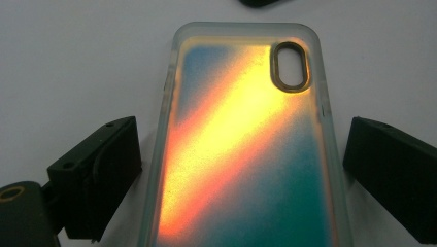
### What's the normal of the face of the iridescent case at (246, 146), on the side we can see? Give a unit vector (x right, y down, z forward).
x=0.00, y=-0.41, z=-0.91

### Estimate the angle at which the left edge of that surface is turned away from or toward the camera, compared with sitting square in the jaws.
0 deg

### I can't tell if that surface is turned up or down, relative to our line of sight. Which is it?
up

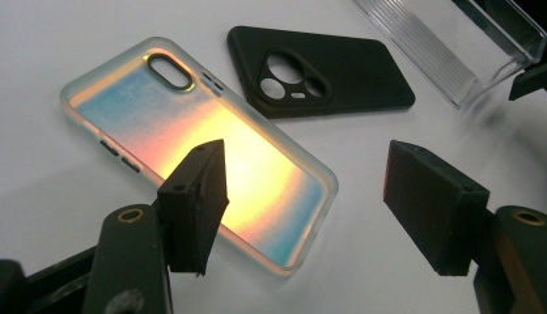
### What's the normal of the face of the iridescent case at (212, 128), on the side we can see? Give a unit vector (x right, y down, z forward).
x=0.37, y=-0.43, z=-0.82

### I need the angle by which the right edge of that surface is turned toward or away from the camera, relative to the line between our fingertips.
23 deg away from the camera

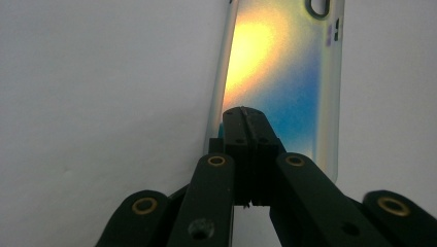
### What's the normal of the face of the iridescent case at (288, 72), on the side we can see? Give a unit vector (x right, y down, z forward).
x=0.32, y=-0.18, z=-0.93

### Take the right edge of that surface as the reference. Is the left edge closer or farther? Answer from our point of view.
closer

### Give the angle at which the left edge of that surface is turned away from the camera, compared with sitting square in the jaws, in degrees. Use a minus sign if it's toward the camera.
-19

